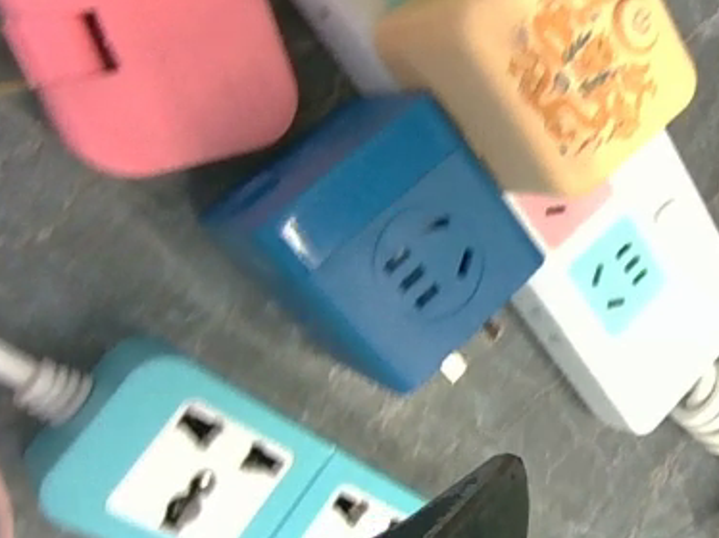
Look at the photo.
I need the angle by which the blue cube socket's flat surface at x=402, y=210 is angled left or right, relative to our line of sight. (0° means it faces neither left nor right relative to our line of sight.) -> right by 23°
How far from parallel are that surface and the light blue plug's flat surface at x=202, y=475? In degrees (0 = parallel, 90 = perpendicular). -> 0°
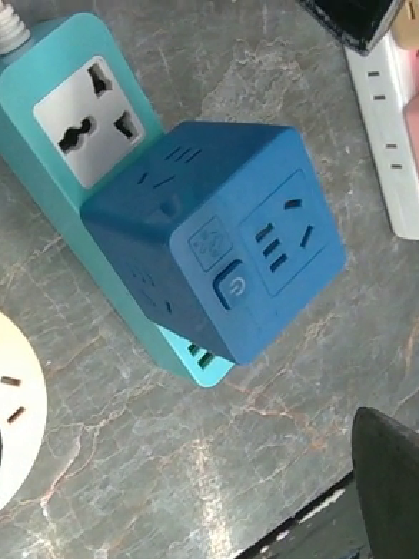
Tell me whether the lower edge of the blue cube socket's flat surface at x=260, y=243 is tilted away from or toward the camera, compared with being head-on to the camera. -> away from the camera
